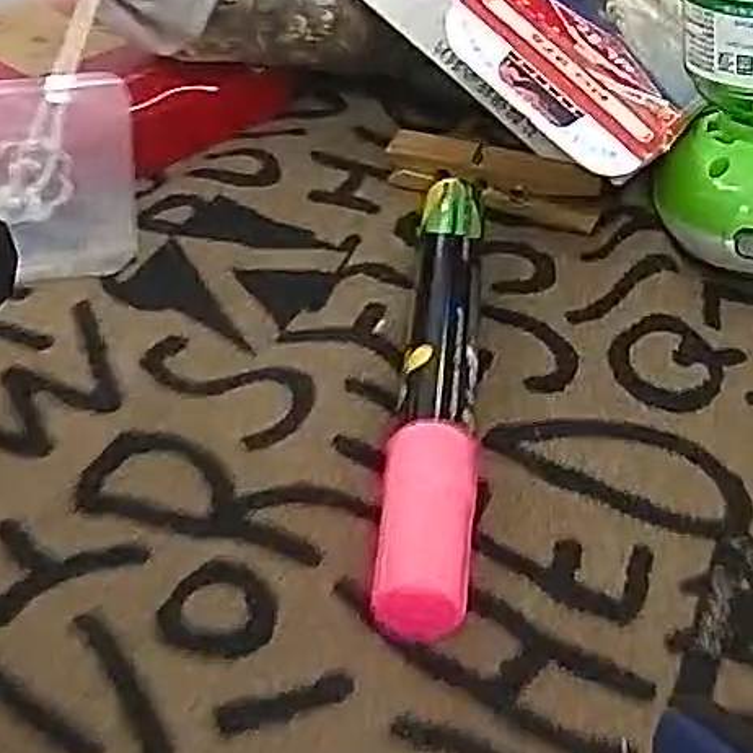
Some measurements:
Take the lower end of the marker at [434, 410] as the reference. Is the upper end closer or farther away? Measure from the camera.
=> farther away
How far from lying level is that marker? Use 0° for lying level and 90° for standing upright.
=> 4°
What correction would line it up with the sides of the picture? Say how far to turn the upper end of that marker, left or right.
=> turn it left by 5°
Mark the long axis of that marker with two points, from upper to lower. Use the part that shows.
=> [454, 178] and [412, 642]
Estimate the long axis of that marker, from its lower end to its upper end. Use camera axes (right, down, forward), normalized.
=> [0.10, -0.66, 0.75]
